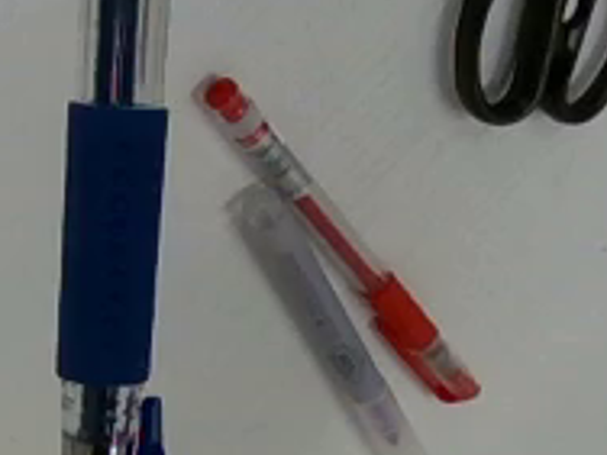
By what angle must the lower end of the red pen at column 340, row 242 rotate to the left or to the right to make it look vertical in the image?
Turn it 39 degrees to the left.

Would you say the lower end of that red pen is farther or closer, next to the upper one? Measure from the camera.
Farther.

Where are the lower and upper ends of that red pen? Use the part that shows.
column 467, row 402 and column 210, row 79

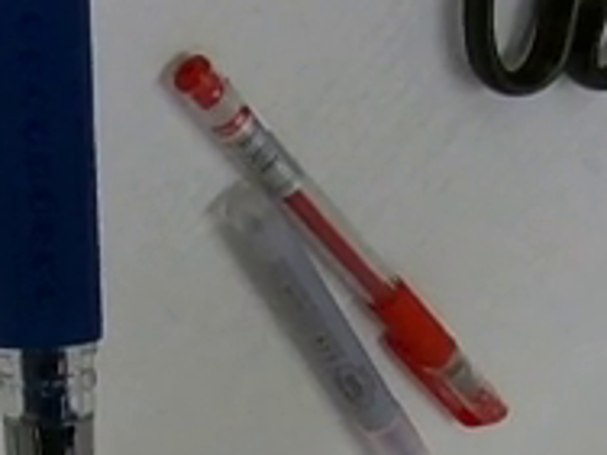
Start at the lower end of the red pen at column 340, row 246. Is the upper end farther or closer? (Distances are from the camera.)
Closer.

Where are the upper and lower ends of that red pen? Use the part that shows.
column 181, row 60 and column 493, row 425

